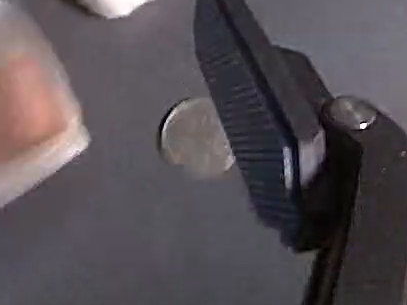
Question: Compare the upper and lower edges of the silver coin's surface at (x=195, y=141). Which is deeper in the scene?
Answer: upper

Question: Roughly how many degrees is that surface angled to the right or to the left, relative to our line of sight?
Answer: right by 4°

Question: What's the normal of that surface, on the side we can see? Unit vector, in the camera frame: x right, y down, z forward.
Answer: [0.08, -0.22, -0.97]

